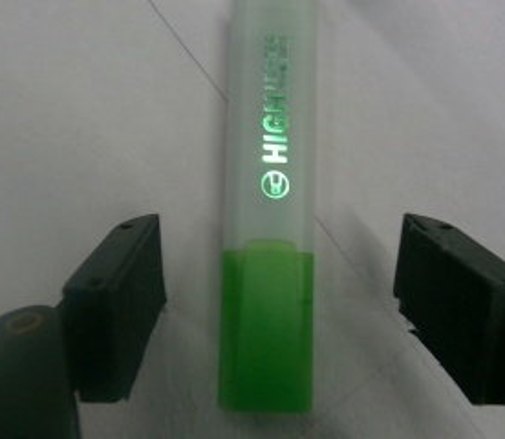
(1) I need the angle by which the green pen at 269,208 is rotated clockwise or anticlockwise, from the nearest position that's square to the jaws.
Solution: Clockwise by 1 degree.
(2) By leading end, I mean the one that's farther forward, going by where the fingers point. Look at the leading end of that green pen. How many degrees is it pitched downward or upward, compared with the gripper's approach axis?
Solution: Up by 63 degrees.
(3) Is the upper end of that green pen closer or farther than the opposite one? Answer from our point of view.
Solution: Farther.
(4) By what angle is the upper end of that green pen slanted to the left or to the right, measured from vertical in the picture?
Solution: Right by 1 degree.
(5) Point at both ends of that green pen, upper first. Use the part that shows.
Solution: 271,0 and 266,412
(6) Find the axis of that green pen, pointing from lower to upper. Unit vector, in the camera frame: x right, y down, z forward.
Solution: [0.02, -0.99, 0.16]
